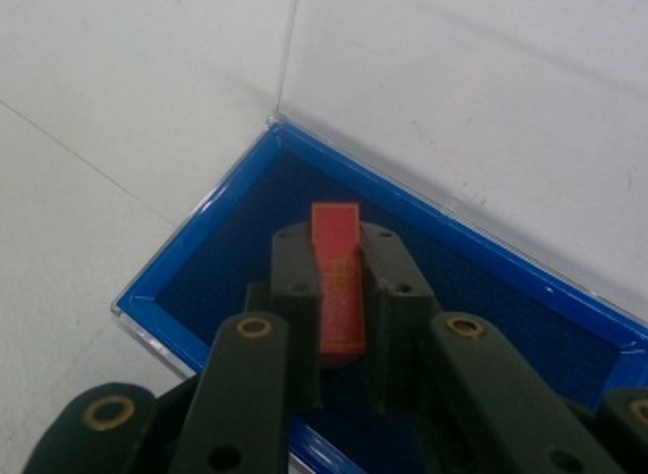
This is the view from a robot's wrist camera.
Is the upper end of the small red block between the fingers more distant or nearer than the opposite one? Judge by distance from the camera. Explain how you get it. Ends: upper <331, 201>; lower <351, 359>
Axis, lower to upper (right, down, forward): [-0.11, -0.93, 0.36]
Result: More distant
